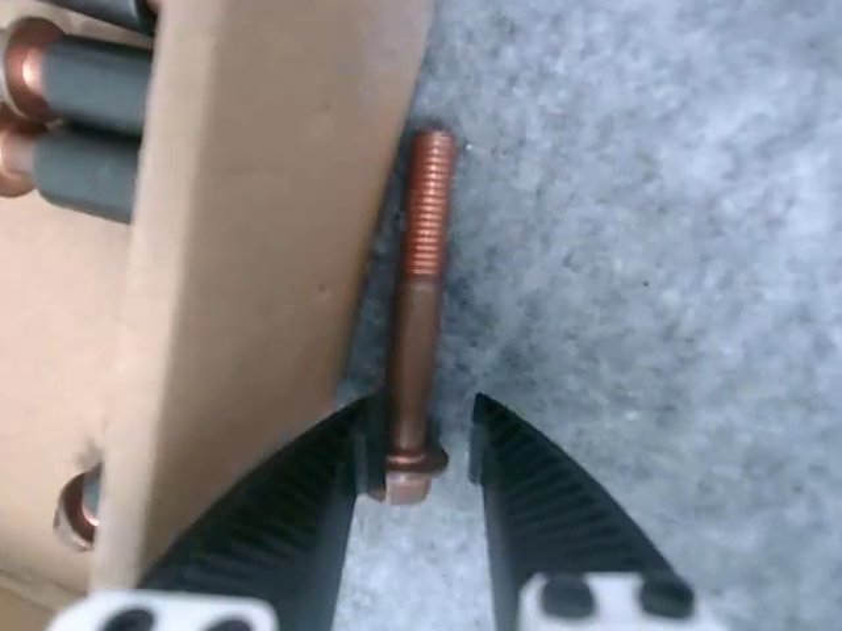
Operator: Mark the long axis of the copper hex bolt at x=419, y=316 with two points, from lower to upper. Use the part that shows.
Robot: x=404, y=503 and x=433, y=129
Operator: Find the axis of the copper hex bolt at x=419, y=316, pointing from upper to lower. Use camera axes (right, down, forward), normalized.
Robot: (-0.08, 0.99, 0.11)
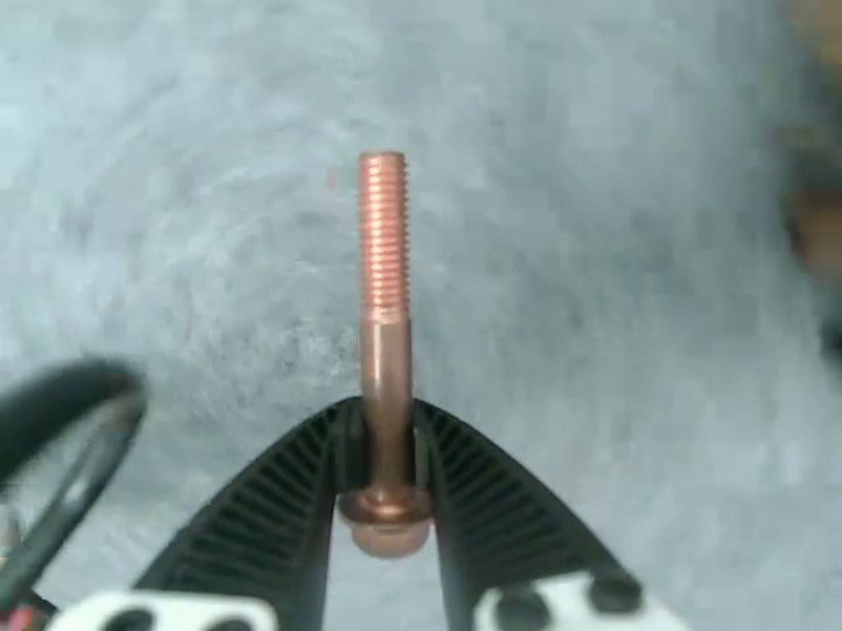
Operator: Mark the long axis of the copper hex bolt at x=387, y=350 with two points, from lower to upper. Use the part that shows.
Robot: x=393, y=556 and x=381, y=151
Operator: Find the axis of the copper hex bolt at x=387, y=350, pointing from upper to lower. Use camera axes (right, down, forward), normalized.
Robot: (0.01, 0.97, 0.25)
